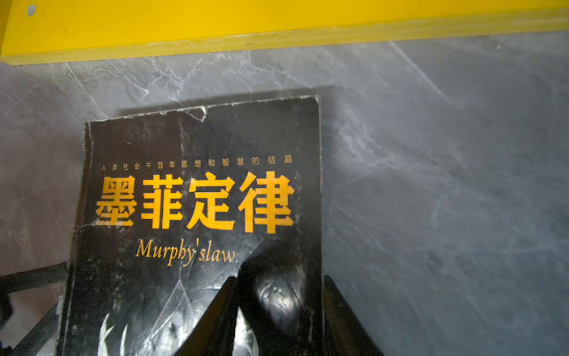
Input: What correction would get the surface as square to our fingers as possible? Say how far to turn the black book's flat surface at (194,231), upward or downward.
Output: Turn it 34 degrees down.
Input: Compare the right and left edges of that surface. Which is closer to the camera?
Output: Right.
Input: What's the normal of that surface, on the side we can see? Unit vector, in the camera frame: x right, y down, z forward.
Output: (-0.19, -0.11, -0.98)
